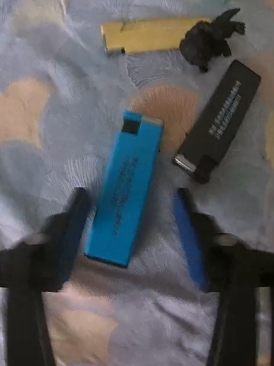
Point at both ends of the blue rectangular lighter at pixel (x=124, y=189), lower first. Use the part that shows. (x=106, y=262) and (x=142, y=114)
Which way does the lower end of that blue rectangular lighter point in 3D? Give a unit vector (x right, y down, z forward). [-0.23, 0.97, -0.09]
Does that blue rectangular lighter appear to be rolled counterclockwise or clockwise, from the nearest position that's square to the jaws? clockwise
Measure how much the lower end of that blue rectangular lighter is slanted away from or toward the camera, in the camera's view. 4 deg toward
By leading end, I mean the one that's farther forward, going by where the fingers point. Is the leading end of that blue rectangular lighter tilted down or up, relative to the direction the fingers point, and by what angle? 58 deg up
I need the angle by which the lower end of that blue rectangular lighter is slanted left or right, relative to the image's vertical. 14 deg left
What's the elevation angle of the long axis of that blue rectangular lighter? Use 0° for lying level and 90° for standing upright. 0 deg
